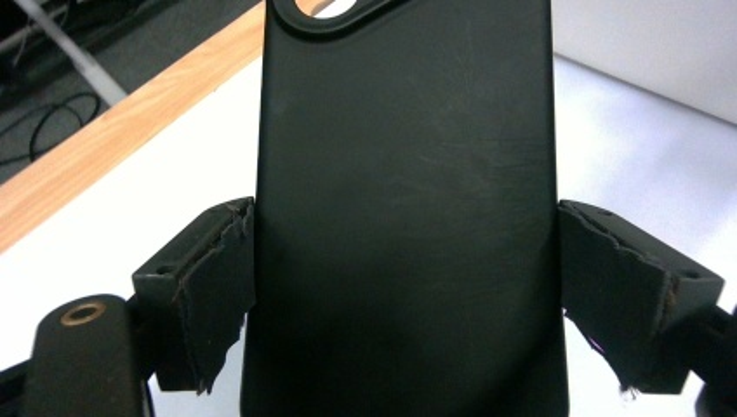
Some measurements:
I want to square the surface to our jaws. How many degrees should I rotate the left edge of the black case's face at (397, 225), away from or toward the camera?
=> 0°
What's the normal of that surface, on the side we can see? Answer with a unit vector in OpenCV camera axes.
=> (0.00, -0.10, -0.99)
